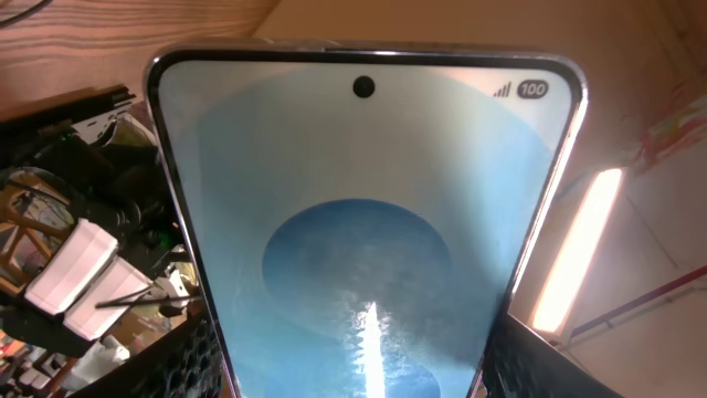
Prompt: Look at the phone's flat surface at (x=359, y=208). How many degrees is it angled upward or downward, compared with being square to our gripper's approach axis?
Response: 5 degrees down

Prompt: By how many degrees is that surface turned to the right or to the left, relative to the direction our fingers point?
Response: 1 degree left

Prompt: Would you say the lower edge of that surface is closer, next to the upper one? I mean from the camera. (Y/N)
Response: N

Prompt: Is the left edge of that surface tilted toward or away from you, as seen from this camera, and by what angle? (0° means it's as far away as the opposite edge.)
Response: 1 degree away

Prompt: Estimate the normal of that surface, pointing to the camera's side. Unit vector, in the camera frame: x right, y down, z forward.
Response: x=-0.02, y=0.51, z=-0.86

